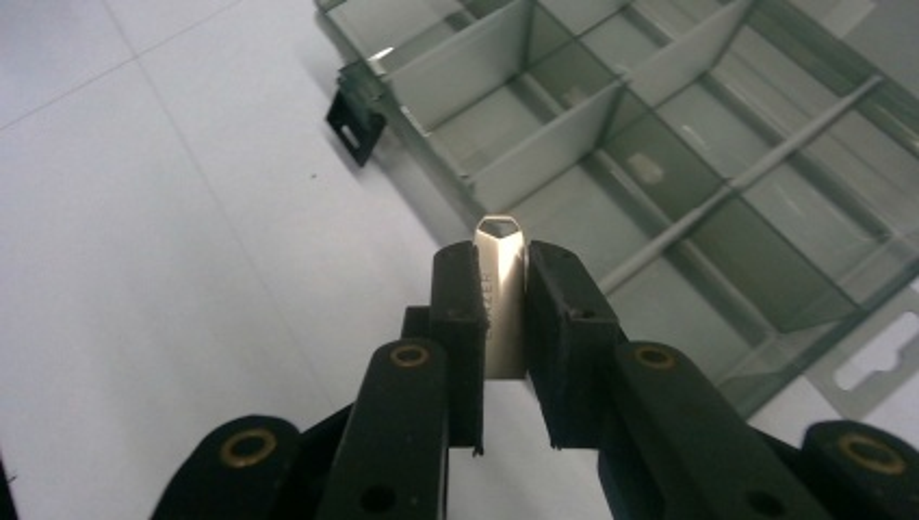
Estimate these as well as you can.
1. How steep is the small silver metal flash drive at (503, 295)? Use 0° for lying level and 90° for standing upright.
15 degrees
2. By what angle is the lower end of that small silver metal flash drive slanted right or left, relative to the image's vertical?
1 degree right
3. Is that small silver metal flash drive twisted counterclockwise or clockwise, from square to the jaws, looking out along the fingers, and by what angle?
1 degree counterclockwise
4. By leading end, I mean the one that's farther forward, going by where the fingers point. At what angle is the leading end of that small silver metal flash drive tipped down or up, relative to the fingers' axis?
69 degrees up
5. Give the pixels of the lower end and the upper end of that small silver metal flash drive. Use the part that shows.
(504, 378) and (502, 215)
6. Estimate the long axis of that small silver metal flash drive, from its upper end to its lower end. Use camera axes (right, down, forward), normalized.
(0.01, 1.00, -0.04)
